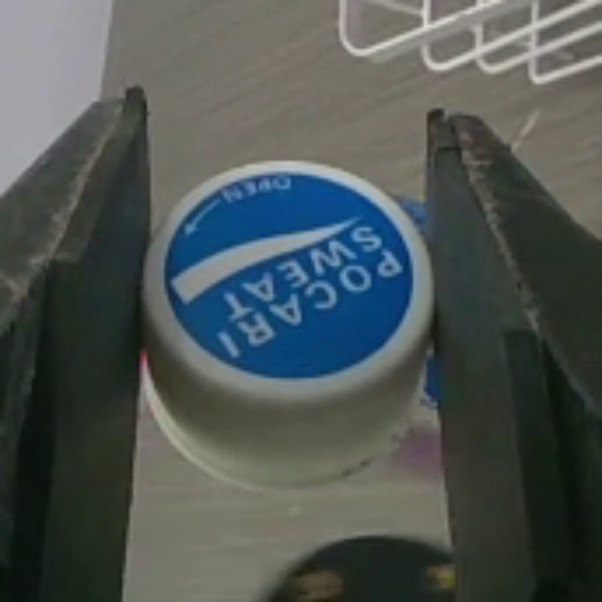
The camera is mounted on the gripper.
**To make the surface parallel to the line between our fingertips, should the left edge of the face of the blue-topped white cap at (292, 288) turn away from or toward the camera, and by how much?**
turn it away from the camera by 5°

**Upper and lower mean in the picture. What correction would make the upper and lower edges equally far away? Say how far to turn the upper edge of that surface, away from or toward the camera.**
turn it toward the camera by 35°

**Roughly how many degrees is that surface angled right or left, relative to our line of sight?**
right by 5°

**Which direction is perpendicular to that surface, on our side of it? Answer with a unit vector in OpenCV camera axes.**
[0.08, -0.57, -0.82]

